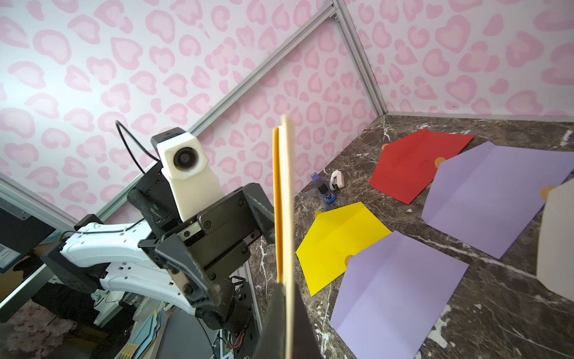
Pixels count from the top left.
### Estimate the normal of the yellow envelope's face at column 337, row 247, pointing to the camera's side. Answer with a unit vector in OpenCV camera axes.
x=-0.57, y=-0.68, z=-0.47

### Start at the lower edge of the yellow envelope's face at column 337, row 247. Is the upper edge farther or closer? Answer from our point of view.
Farther.

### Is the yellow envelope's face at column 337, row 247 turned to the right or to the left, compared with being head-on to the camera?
Left.

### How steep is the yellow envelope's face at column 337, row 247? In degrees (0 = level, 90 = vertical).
2 degrees.

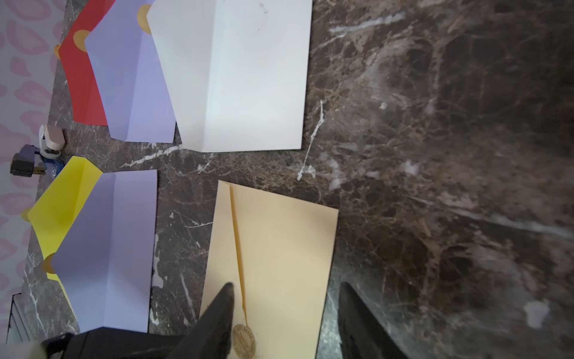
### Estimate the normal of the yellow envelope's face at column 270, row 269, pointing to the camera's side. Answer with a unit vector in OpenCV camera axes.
x=-0.47, y=-0.09, z=-0.88

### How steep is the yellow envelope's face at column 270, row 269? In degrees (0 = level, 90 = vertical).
1 degree.

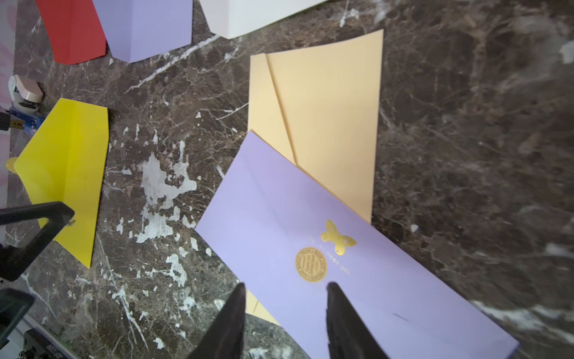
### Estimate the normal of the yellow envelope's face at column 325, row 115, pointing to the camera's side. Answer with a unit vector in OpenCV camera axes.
x=-0.36, y=-0.02, z=-0.93

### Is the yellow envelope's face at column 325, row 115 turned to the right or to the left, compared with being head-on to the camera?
Left.

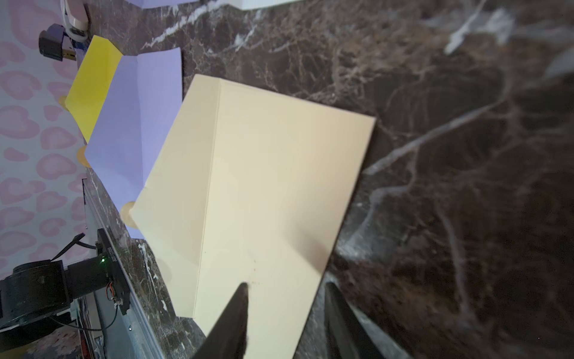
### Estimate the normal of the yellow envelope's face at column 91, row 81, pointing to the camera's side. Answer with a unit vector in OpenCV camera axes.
x=0.15, y=0.52, z=-0.84

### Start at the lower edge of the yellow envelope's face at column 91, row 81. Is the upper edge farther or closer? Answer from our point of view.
Closer.

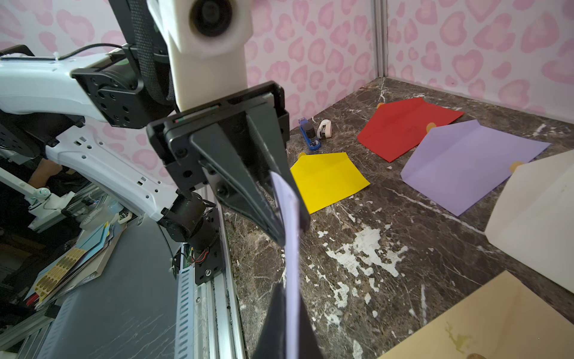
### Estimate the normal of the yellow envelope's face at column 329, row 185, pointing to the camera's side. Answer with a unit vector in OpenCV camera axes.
x=-0.33, y=-0.66, z=-0.67

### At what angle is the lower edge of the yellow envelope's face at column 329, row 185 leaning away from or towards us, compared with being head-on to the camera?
Towards by 41 degrees.

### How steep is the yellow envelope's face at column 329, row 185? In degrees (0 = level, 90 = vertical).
2 degrees.

